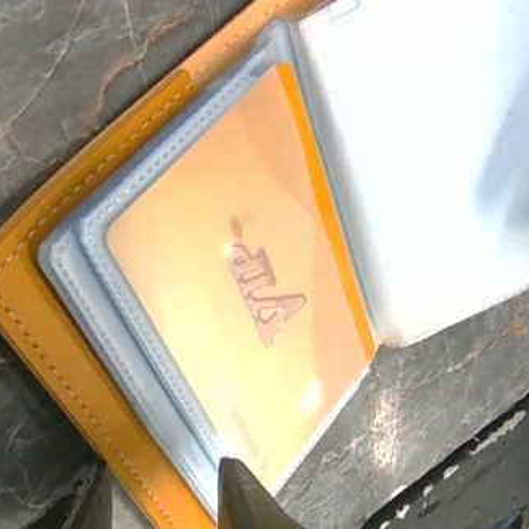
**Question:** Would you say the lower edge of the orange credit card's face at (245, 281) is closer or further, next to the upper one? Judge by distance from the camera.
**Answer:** further

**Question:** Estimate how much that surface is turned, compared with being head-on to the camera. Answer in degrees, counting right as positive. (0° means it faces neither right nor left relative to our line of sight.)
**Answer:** 46

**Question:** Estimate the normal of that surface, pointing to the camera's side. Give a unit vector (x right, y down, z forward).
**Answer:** x=0.72, y=0.16, z=-0.67

